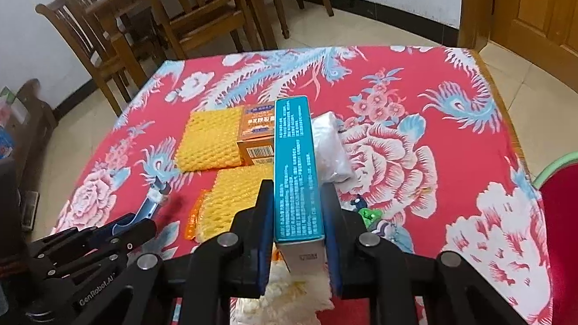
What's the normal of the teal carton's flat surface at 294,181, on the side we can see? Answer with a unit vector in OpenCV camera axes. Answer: [-0.21, -0.61, -0.77]
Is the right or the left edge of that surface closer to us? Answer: Right.
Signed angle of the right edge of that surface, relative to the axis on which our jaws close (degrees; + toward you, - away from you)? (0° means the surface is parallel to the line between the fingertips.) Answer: 11
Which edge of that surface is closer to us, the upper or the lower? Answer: Lower.
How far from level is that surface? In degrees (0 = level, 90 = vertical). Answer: 2 degrees.
